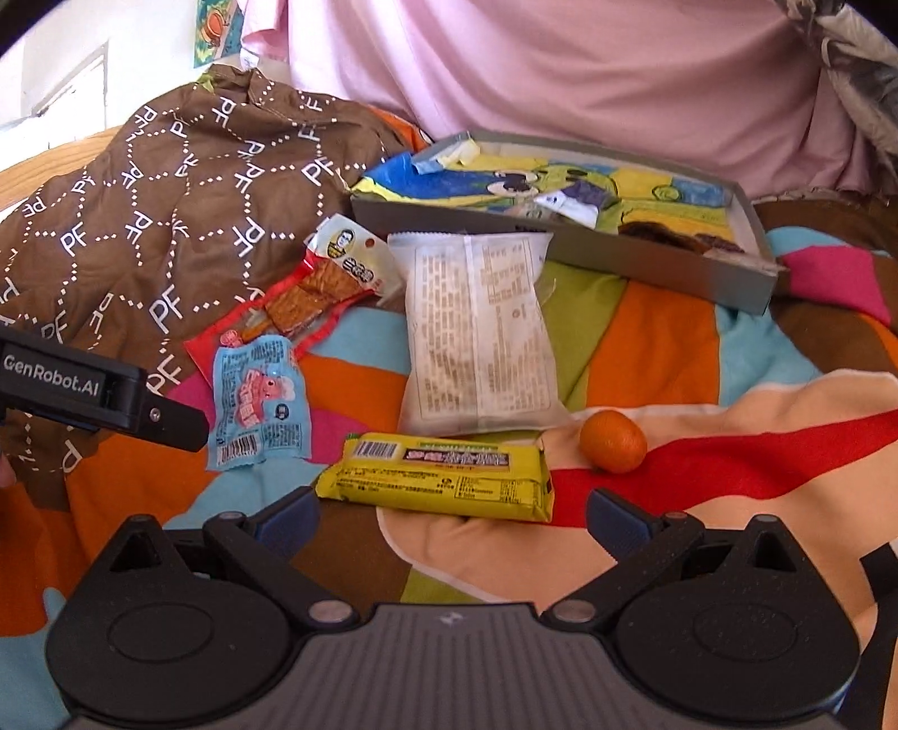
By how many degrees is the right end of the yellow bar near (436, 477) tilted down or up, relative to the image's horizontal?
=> 6° down
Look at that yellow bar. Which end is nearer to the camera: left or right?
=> the right end
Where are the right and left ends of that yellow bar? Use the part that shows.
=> (554, 486) and (317, 462)
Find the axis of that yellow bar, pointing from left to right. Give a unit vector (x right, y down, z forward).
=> [0.98, 0.05, -0.19]
